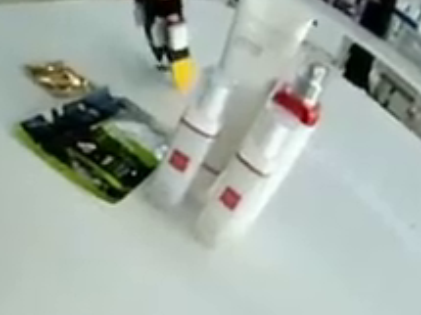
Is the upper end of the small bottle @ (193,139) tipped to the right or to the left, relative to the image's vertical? Right.
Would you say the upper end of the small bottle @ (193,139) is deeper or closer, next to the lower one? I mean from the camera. Closer.
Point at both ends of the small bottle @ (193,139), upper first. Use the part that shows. (224,73) and (159,204)
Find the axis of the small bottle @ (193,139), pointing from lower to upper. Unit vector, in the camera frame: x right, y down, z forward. x=0.45, y=-0.80, z=-0.40
